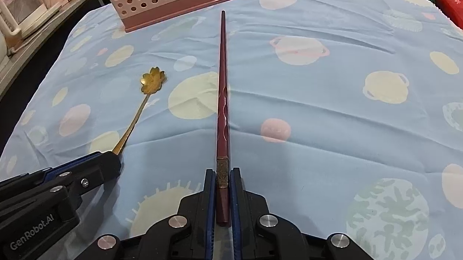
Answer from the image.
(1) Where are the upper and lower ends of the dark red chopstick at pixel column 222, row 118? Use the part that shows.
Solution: column 223, row 10 and column 222, row 226
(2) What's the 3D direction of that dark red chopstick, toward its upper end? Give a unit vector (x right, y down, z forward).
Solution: [-0.02, -0.80, 0.60]
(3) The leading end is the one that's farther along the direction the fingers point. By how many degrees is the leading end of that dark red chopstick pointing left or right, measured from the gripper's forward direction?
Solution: 0°
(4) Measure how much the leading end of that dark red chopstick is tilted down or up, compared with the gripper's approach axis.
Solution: 36° up
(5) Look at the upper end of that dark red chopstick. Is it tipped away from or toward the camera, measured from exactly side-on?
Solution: Away
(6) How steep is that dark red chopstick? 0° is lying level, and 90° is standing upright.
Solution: 1°
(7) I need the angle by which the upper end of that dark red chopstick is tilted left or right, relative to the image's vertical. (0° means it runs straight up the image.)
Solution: 0°
